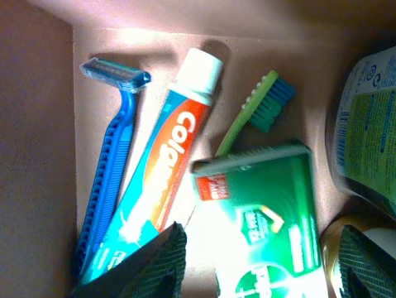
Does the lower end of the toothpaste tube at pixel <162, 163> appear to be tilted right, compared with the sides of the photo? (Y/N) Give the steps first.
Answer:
Ends: lower <104, 289>; upper <212, 56>
Result: N
